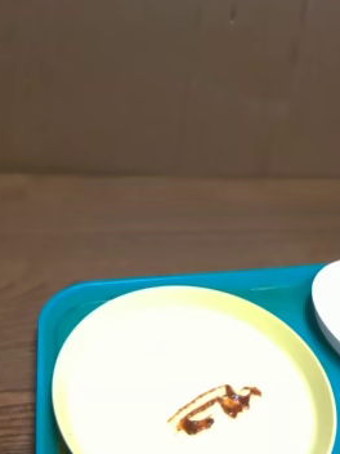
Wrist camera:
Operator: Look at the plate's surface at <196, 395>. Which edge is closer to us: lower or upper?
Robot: Lower.
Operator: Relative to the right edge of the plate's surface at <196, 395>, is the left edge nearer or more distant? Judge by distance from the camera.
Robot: Nearer.
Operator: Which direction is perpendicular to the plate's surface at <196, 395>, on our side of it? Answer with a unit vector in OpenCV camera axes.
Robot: (0.10, -0.85, -0.51)
